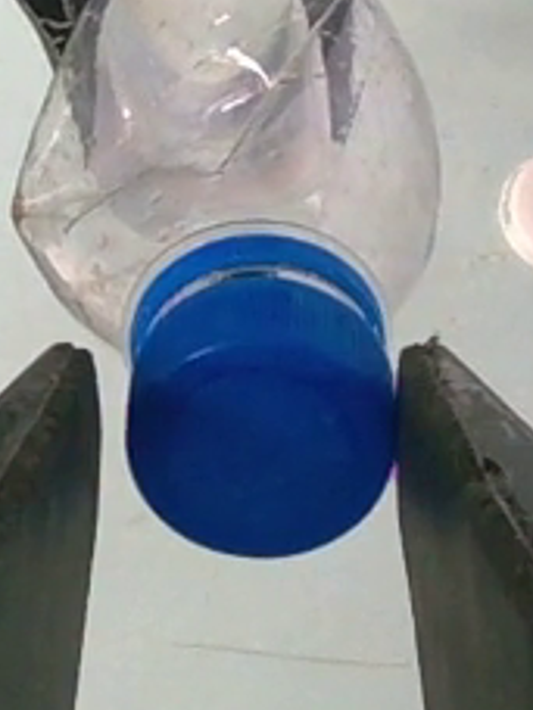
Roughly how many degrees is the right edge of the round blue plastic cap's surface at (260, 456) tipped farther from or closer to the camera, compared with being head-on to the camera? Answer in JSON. {"direction": "farther", "degrees": 4}
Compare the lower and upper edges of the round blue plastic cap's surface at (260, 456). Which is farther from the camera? lower
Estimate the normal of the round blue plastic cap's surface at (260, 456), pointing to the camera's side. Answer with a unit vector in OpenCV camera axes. x=0.07, y=0.44, z=-0.90
